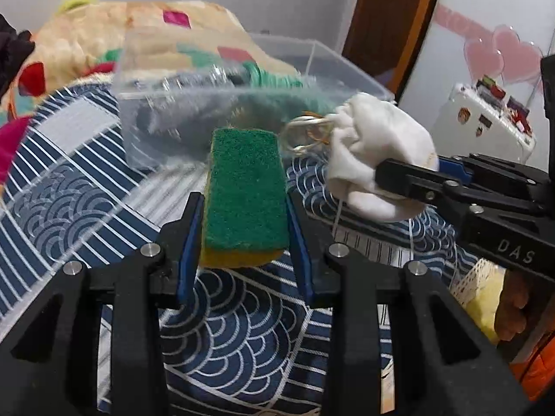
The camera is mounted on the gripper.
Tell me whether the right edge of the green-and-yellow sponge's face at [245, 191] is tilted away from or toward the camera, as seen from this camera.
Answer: Away
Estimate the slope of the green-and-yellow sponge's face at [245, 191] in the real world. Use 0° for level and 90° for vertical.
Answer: 12 deg
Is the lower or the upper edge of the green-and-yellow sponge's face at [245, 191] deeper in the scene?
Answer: Upper
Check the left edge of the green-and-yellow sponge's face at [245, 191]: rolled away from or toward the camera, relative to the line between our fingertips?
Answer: Toward
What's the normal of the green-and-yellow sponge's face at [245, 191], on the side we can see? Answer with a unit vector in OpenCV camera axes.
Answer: [0.25, -0.45, -0.86]
